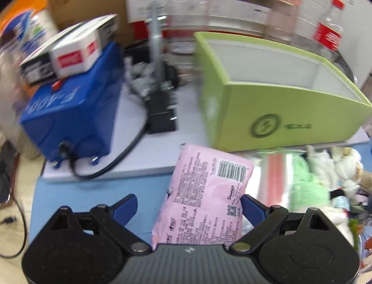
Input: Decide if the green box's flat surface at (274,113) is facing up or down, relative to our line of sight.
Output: Down.
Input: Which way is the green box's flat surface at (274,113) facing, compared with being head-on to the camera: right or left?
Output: Right.
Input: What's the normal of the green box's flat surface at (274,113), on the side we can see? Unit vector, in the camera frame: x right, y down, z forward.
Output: [0.12, 0.77, -0.63]
